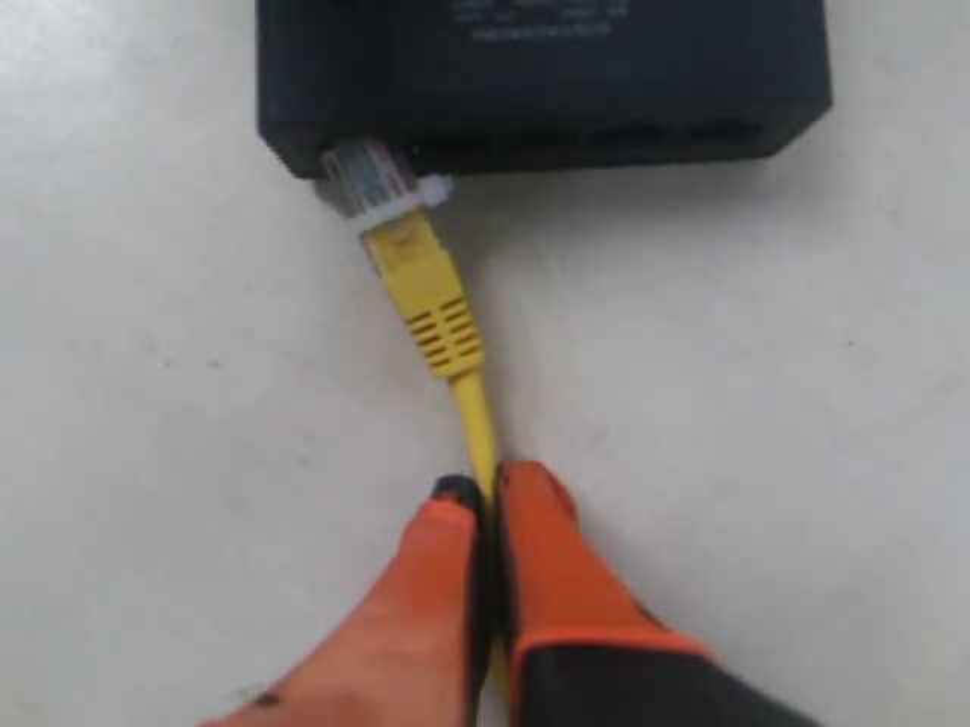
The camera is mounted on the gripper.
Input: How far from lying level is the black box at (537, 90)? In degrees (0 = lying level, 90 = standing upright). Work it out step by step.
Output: Ends: left (255, 73); right (830, 105)
Axis, right to left (right, down, forward): [-1.00, -0.03, -0.08]
Up: [0.04, -0.02, -1.00]
Result: 3°
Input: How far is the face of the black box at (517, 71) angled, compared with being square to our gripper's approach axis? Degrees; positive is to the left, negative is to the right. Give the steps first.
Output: Normal (right, down, forward): [0.01, 0.03, -1.00]
Fingers: [-0.01, -0.39, 0.92]
Result: 1
